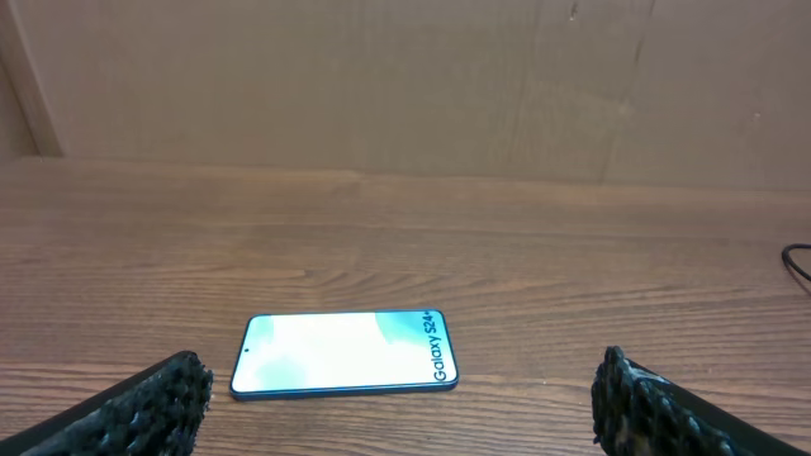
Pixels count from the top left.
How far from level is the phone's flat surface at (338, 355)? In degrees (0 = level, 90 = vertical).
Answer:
1 degree
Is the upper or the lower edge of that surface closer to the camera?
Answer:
the lower edge
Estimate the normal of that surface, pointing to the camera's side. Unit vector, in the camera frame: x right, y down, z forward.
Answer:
(0.04, -0.85, -0.52)
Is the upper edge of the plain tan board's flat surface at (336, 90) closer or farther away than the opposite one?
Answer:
closer
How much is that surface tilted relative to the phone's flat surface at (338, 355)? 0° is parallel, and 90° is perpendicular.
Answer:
88 degrees
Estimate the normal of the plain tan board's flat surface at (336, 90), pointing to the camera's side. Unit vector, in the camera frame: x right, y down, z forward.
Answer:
(0.01, 0.48, -0.88)
